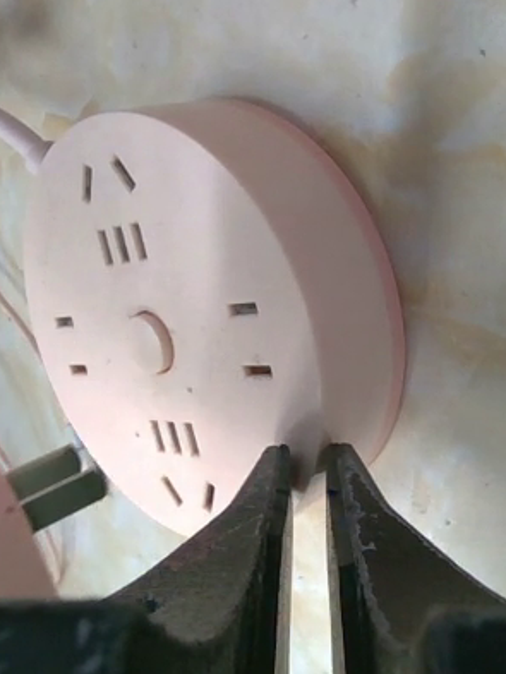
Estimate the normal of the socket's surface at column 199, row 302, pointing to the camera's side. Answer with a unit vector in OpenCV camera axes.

[-0.69, 0.29, -0.66]

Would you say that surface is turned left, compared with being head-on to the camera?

yes

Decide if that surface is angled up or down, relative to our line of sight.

down

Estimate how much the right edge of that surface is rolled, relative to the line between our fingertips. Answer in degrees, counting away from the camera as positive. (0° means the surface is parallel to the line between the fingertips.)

-38

